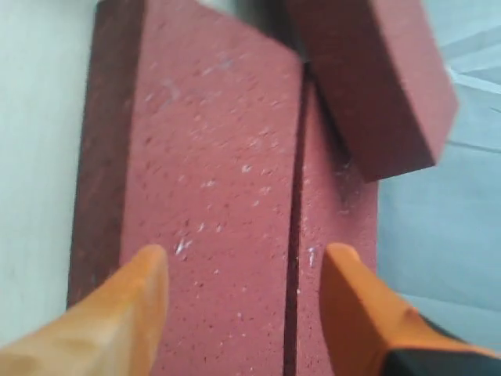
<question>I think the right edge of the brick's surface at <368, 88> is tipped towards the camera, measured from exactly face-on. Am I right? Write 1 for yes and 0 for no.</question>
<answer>1</answer>
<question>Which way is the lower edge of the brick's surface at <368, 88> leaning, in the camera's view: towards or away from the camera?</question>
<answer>away from the camera</answer>
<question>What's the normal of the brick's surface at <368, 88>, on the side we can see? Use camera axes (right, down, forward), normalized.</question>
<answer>[-0.49, 0.46, -0.74]</answer>
